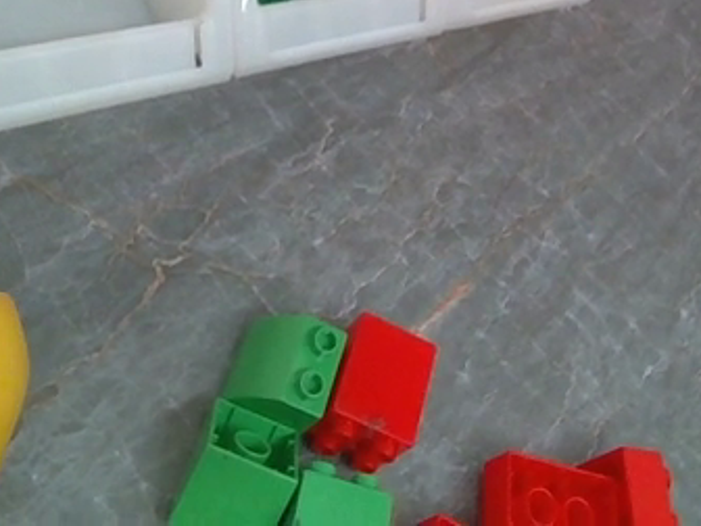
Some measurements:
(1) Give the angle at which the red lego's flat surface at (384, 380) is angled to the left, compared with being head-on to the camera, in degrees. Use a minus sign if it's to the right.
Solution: -24
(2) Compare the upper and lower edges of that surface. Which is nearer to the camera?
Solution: Lower
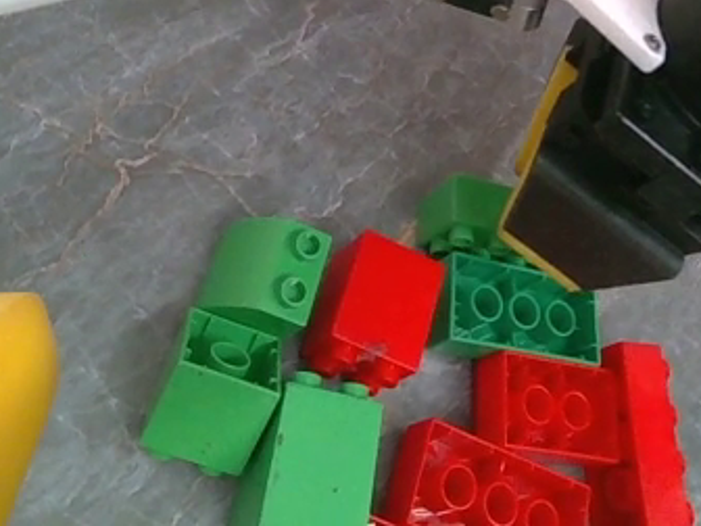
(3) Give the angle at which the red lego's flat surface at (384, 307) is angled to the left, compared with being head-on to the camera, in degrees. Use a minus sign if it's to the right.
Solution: -24
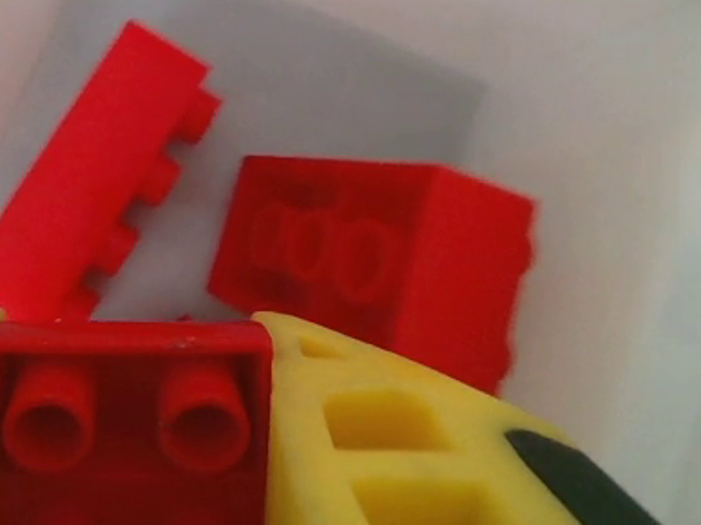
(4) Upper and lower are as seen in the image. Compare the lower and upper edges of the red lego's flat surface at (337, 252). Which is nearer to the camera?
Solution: Lower
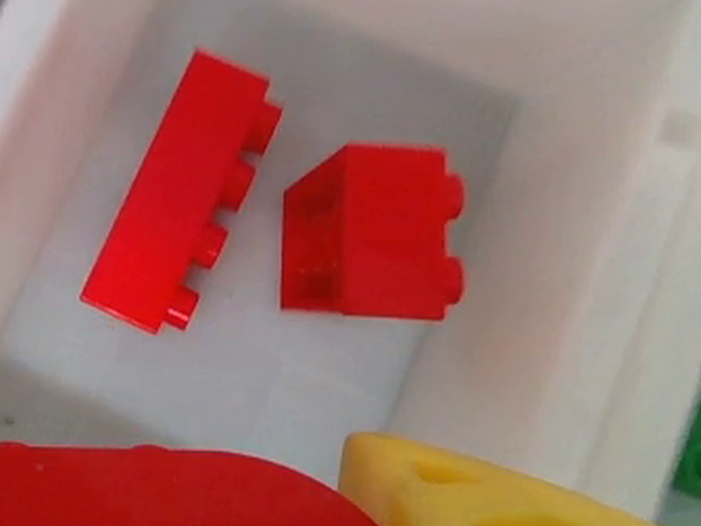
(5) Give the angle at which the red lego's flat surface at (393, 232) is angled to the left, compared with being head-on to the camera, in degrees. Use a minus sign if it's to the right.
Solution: -15
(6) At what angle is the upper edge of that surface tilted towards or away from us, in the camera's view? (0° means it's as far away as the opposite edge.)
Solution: 6° away
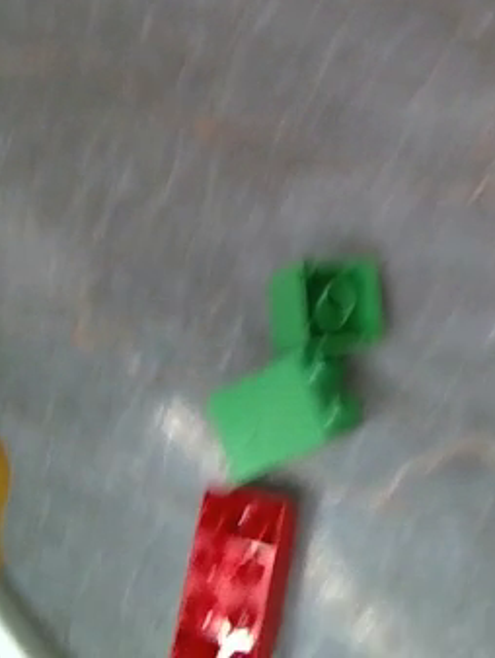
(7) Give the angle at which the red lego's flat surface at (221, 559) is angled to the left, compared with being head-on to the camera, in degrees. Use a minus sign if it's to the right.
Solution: 24
